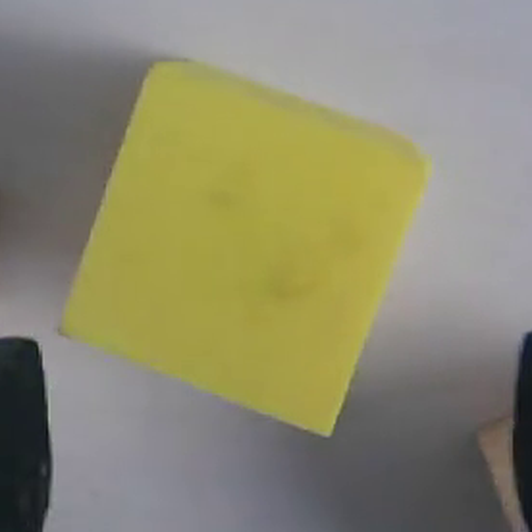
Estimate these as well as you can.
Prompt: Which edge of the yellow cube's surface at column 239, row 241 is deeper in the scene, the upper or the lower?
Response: the lower edge

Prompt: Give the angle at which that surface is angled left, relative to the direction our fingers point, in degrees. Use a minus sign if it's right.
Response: 5

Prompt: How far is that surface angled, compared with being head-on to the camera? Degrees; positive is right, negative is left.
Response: -6

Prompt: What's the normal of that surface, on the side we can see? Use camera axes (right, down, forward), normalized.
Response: x=-0.07, y=0.19, z=-0.98

